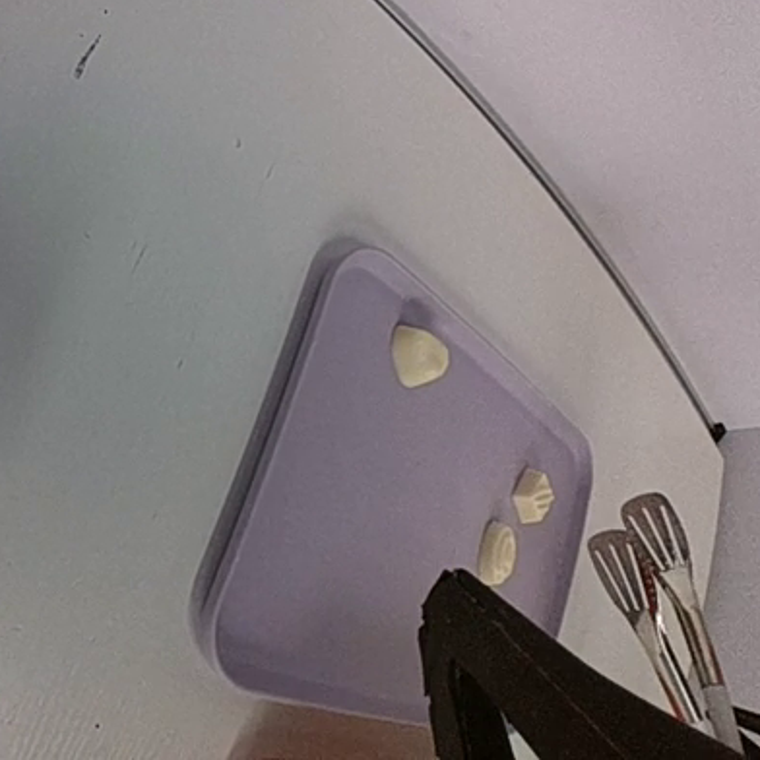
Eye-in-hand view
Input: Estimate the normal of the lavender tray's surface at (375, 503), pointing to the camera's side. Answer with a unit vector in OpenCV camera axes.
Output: x=0.74, y=-0.07, z=-0.66
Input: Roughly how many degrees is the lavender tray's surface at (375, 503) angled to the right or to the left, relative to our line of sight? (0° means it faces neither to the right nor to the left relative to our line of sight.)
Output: 48° right
